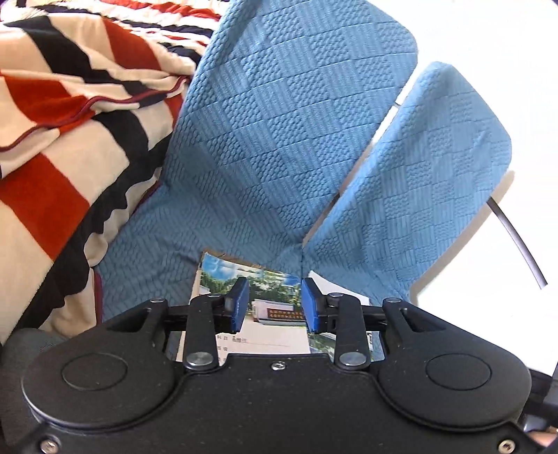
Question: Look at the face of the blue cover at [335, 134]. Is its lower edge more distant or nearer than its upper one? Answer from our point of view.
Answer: more distant

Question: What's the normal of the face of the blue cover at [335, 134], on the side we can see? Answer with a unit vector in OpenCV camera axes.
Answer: (-0.06, 0.54, -0.84)

